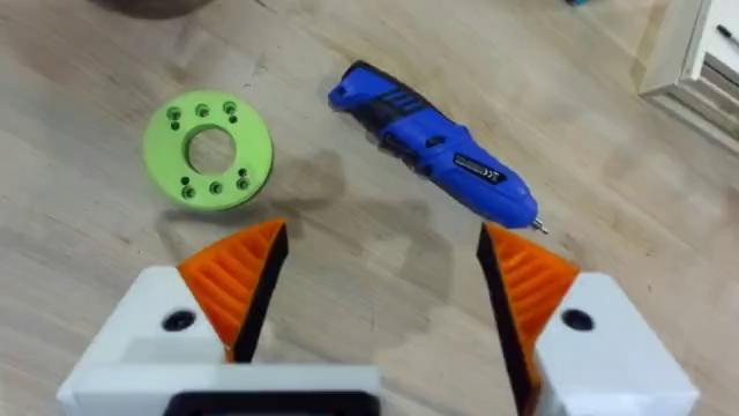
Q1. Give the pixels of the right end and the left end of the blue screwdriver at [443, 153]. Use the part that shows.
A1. [546, 234] and [343, 74]

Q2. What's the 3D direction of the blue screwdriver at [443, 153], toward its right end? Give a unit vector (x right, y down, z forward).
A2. [0.80, 0.58, 0.17]

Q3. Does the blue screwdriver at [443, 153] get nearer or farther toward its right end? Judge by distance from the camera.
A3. Farther.

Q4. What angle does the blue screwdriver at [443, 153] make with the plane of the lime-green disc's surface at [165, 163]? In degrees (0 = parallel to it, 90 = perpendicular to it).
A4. 2 degrees.

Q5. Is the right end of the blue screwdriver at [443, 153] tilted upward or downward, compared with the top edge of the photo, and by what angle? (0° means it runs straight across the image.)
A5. Down by 38 degrees.

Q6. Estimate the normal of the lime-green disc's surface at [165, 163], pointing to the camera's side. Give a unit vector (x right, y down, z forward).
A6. [0.25, 0.00, -0.97]

